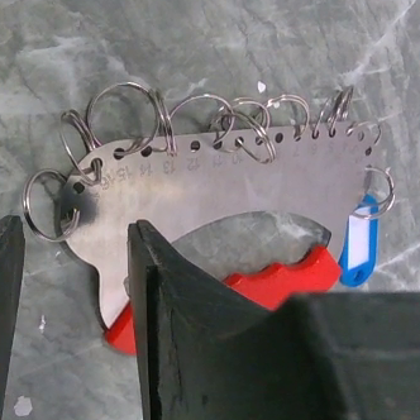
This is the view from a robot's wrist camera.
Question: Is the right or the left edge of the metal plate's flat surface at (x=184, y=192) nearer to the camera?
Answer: left

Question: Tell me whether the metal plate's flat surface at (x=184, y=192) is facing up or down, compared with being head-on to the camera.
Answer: down

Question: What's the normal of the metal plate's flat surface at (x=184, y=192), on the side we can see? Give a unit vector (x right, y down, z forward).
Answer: [0.60, 0.27, -0.75]

